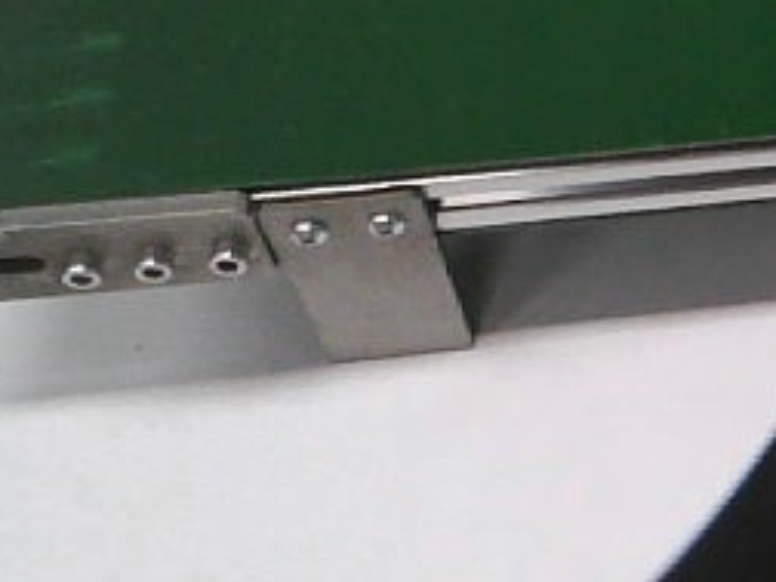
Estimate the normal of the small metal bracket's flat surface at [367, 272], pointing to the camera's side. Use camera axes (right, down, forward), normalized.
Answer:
[-0.03, 0.85, -0.52]
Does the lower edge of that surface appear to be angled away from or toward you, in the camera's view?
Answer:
Away.
